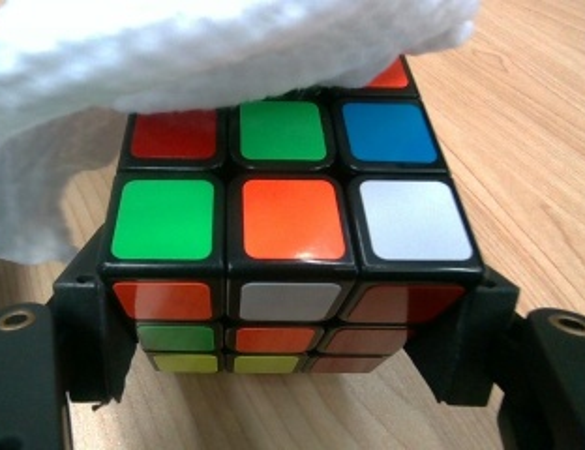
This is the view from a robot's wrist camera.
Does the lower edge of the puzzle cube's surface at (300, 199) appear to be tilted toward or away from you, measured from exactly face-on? toward me
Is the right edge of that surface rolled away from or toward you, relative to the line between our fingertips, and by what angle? toward me by 1°
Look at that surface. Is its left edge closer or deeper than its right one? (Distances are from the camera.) closer
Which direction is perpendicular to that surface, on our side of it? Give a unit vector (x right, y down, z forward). (0.14, -0.50, -0.85)
